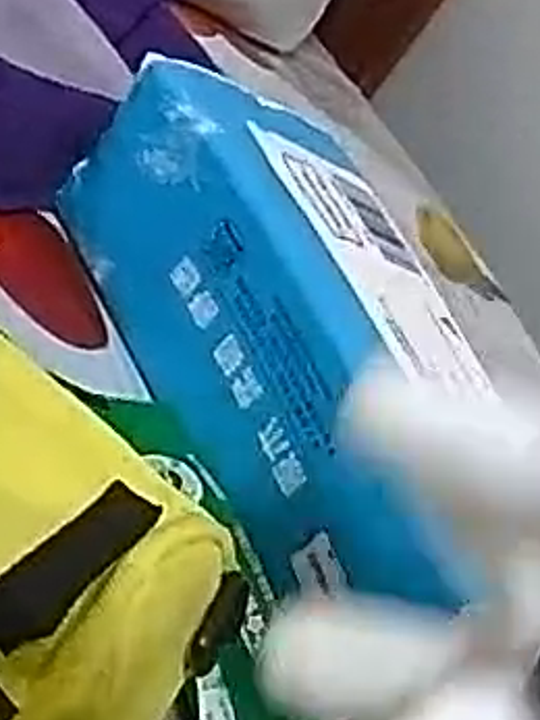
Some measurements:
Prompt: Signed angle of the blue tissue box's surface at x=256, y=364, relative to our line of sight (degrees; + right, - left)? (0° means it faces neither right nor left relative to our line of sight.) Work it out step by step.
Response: Normal (right, down, forward): x=-0.61, y=-0.09, z=-0.79
Result: -38

